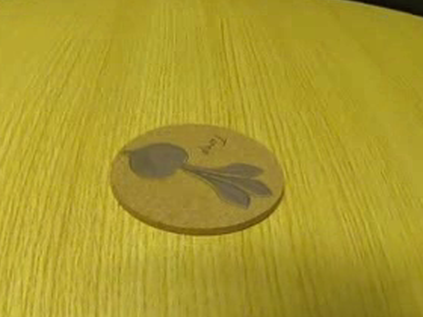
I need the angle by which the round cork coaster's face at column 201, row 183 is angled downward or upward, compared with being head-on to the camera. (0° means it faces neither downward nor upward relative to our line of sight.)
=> 46 degrees upward.
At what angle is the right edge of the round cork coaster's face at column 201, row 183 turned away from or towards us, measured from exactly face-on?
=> 5 degrees away from us.
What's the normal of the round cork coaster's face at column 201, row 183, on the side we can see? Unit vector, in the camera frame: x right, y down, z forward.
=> x=0.08, y=-0.76, z=-0.64
